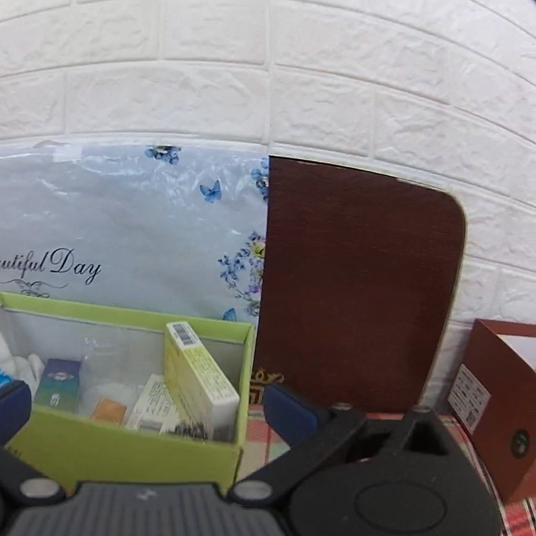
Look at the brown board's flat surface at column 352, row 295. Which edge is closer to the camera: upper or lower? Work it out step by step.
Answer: Normal (right, down, forward): [0.06, 0.24, -0.97]
Result: The upper edge.
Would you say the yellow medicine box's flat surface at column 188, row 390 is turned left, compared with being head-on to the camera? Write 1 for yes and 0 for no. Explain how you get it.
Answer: Normal (right, down, forward): [-0.86, 0.06, -0.51]
Result: 1
